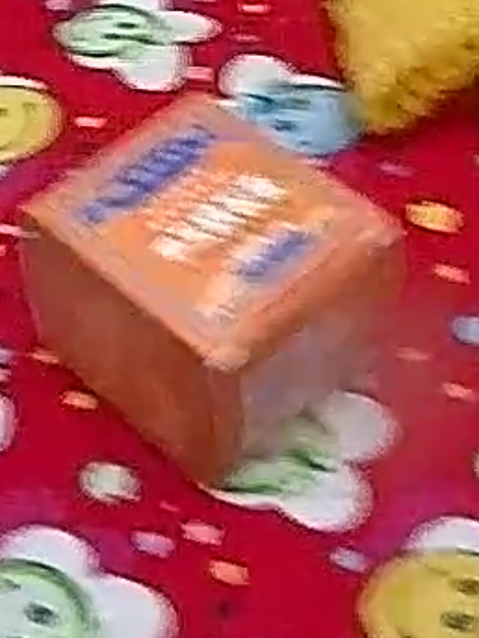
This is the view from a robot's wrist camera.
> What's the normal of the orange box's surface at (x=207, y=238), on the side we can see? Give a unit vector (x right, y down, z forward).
x=0.01, y=-0.56, z=-0.83
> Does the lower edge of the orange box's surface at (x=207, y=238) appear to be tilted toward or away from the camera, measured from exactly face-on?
Toward.
